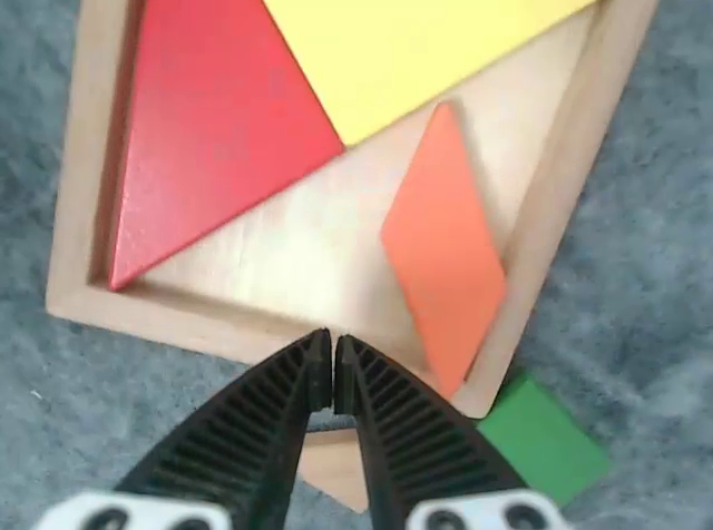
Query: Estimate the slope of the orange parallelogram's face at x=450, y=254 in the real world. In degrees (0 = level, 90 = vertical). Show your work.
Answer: Normal (right, down, forward): x=-0.10, y=0.21, z=-0.97
Up: x=0.01, y=0.25, z=-0.97
Result: 6°
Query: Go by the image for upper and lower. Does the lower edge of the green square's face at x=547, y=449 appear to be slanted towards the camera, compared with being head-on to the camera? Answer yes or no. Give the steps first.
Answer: Normal (right, down, forward): x=-0.04, y=0.23, z=-0.97
Result: No
